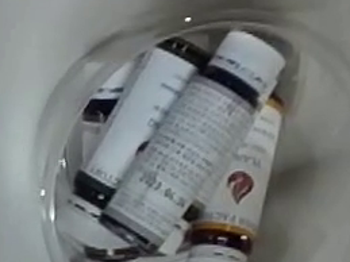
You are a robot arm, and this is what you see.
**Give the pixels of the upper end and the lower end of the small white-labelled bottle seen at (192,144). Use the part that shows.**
(262,41) and (126,240)

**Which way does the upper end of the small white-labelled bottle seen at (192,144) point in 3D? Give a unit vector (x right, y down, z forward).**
x=0.53, y=-0.83, z=0.17

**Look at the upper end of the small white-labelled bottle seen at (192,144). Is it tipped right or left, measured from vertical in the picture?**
Right

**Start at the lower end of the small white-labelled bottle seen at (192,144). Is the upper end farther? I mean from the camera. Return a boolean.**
True

